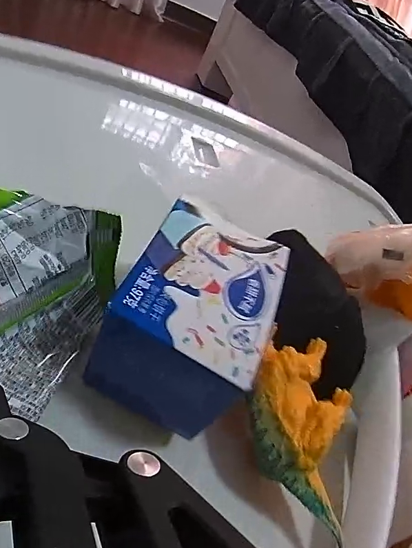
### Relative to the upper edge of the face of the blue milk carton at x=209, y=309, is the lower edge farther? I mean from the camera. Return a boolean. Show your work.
Normal (right, down, forward): x=0.38, y=-0.57, z=-0.73
Result: False

